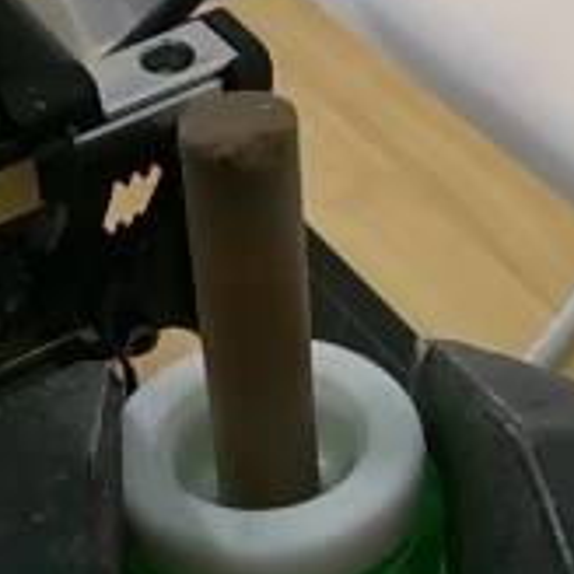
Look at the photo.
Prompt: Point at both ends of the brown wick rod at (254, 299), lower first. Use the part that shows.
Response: (271, 506) and (237, 93)

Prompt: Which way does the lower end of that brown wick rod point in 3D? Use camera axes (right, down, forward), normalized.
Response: (0.06, 0.87, 0.49)

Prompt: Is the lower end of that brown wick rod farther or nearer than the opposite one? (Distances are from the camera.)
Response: Farther.

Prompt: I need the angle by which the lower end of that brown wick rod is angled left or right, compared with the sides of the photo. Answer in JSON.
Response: {"direction": "right", "degrees": 5}

